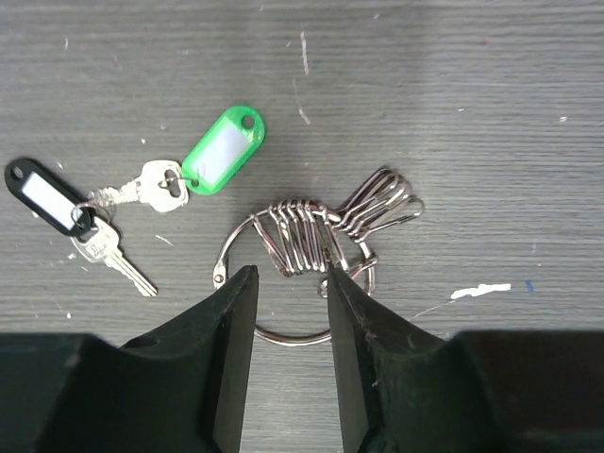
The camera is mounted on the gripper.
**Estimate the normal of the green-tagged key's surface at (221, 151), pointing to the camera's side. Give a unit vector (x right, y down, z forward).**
[0.01, 0.29, -0.96]

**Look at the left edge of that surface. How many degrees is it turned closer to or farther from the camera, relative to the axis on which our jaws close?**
0°.

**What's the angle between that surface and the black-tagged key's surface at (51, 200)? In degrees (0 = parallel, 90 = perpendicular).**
4°.

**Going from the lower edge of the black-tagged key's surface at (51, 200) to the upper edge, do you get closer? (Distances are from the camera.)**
Yep.

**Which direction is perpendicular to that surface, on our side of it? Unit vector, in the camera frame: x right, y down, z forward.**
[-0.05, 0.29, -0.96]

